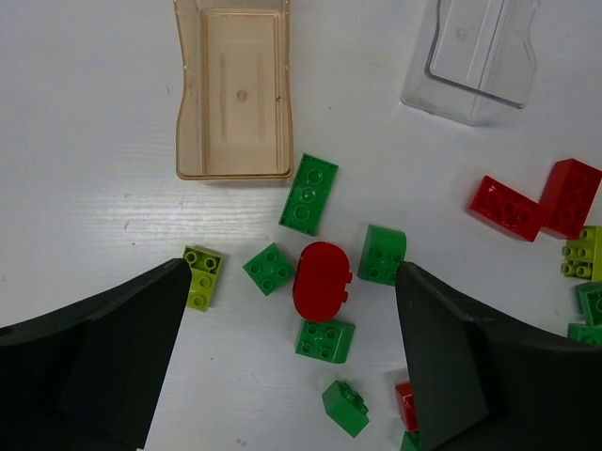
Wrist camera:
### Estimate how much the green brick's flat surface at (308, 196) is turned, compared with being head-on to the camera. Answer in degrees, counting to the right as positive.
7

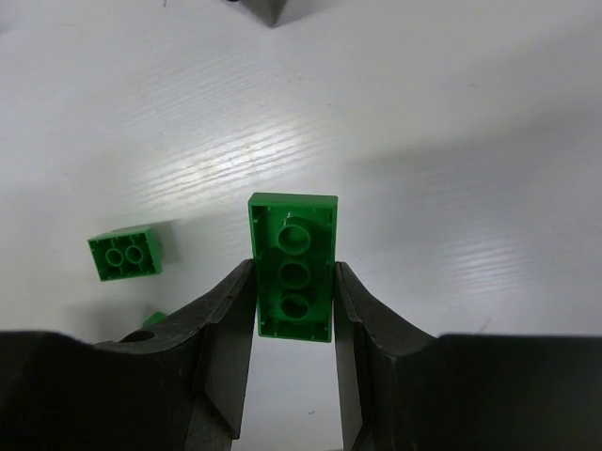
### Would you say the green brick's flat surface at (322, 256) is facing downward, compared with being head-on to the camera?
Yes

